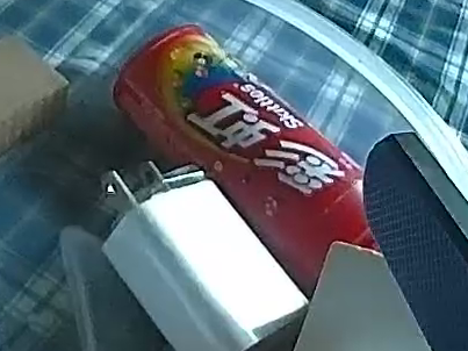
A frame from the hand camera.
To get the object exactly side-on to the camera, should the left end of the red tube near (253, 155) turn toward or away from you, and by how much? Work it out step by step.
Ends: left (138, 48); right (368, 260)
Axis, right to left (right, down, forward): (-0.67, -0.65, 0.35)
Result: Turn it toward me by 21 degrees.
